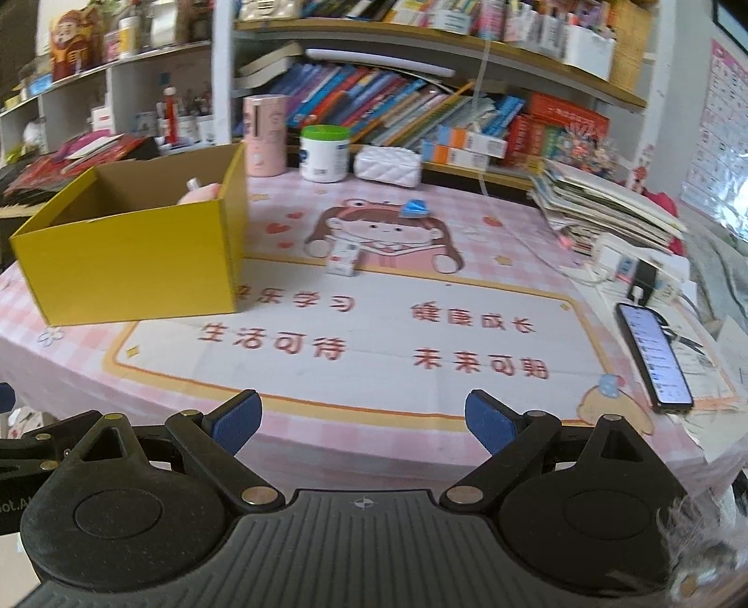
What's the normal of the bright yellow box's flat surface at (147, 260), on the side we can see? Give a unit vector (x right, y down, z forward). x=0.25, y=0.64, z=-0.73
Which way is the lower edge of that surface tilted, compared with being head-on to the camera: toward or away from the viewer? Away.
